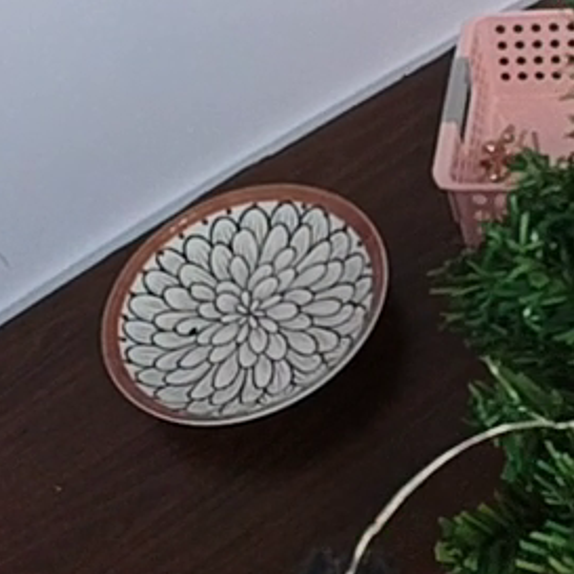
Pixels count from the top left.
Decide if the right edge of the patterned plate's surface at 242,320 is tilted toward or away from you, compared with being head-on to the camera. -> Toward me
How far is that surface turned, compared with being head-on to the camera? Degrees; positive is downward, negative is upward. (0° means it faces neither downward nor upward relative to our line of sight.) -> -38
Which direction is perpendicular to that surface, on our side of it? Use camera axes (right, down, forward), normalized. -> (-0.30, -0.61, -0.73)
